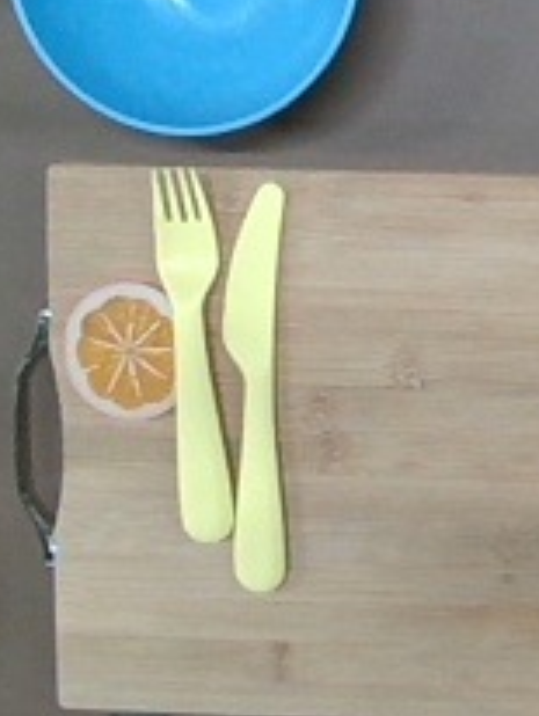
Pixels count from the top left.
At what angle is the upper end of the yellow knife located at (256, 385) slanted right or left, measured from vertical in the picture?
left by 2 degrees
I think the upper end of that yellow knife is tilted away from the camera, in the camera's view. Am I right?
no
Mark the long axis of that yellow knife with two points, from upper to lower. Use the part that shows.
(251, 185) and (263, 589)
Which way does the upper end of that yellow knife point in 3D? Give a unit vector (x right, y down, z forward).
x=-0.04, y=-0.98, z=-0.18
